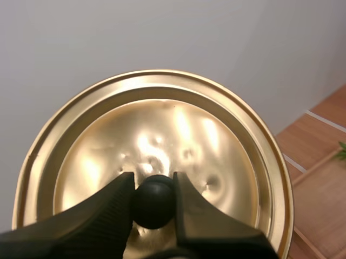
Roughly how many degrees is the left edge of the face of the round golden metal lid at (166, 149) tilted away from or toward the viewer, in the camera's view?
away by 2°
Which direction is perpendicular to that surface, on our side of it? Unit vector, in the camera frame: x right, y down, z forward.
x=0.00, y=-0.18, z=-0.98
